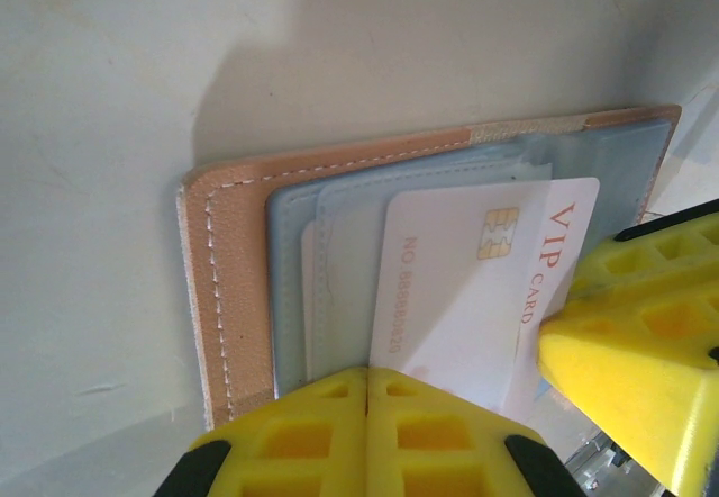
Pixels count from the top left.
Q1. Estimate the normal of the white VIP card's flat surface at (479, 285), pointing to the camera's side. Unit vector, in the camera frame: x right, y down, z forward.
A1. [0.47, 0.41, -0.78]

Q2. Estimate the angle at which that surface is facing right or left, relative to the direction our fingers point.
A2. 28° right

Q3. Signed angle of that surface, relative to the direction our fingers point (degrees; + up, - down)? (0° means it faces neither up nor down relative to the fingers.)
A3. 0

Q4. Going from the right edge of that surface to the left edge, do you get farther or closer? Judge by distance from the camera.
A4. Closer

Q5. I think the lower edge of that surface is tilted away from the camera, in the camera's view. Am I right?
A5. Yes

